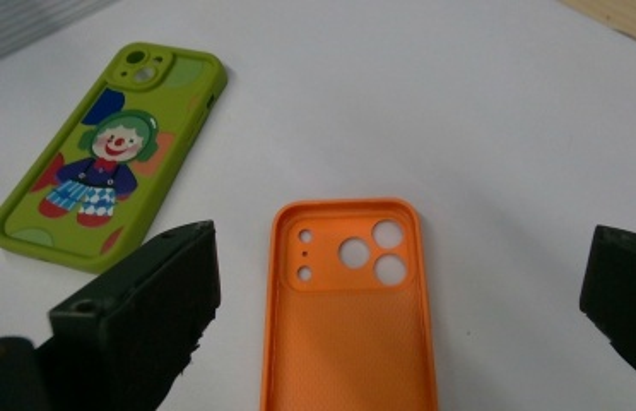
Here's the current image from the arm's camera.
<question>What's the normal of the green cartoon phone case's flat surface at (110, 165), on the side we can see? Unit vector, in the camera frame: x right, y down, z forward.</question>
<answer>[-0.13, -0.44, -0.89]</answer>
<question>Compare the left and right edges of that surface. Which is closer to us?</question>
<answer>The right edge.</answer>
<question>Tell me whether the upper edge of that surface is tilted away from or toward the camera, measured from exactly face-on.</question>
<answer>Away.</answer>
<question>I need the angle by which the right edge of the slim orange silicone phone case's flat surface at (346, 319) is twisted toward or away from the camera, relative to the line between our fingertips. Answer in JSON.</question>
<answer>{"direction": "toward", "degrees": 3}</answer>
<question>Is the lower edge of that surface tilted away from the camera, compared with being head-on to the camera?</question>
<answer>No.</answer>
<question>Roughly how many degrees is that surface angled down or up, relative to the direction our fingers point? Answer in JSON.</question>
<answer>{"direction": "up", "degrees": 44}</answer>
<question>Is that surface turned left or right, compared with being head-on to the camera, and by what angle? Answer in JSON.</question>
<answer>{"direction": "left", "degrees": 5}</answer>
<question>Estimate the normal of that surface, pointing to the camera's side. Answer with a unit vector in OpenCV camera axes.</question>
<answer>[-0.15, -0.44, -0.88]</answer>
